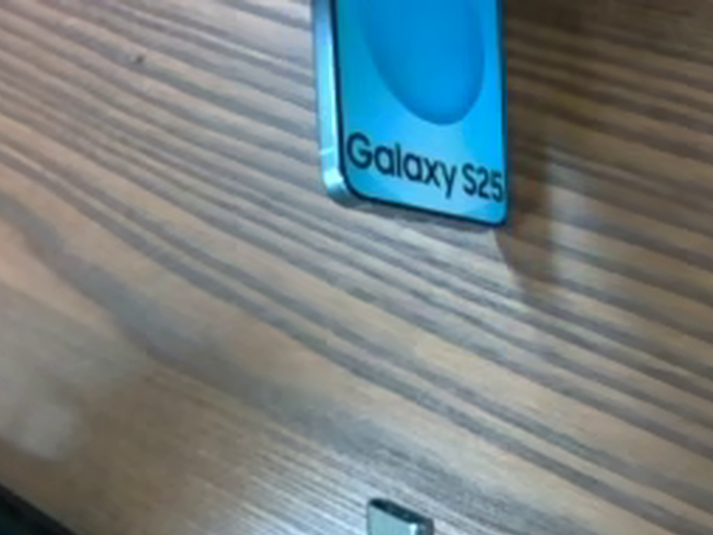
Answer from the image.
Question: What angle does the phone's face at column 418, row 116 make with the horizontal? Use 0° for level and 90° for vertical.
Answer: 68°

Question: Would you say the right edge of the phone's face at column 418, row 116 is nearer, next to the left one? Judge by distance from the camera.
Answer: Nope

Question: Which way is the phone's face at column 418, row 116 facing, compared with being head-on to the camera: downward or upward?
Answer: Up

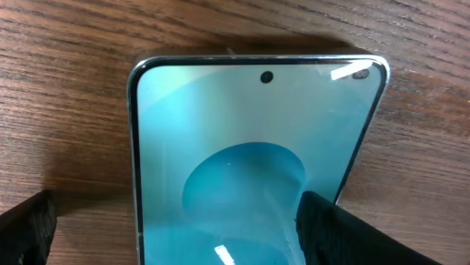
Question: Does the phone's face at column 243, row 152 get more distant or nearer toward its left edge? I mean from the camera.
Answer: Nearer

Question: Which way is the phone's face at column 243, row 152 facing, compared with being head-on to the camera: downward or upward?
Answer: Down

